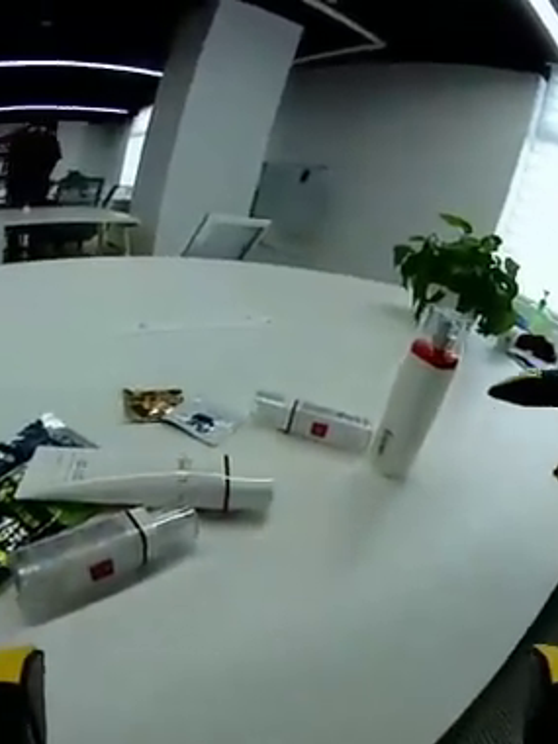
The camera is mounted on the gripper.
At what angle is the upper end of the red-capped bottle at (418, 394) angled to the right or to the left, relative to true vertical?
1° to the left

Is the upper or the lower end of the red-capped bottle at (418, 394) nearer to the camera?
the upper end

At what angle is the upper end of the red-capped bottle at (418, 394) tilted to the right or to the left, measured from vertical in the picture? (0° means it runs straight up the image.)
22° to the right

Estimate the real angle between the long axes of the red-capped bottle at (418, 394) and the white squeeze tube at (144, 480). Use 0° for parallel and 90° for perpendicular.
85°

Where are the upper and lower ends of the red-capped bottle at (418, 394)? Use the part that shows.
(450, 312) and (383, 475)

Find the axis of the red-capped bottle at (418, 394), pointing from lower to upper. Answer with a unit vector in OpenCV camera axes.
(0.24, -0.91, -0.33)

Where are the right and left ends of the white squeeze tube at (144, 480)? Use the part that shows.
(273, 488) and (17, 471)

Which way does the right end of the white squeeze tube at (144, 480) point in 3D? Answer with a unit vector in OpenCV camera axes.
(0.98, 0.11, 0.16)

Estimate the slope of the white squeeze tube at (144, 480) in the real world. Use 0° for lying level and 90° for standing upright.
4°

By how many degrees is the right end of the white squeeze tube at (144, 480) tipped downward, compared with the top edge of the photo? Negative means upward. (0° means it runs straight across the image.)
4

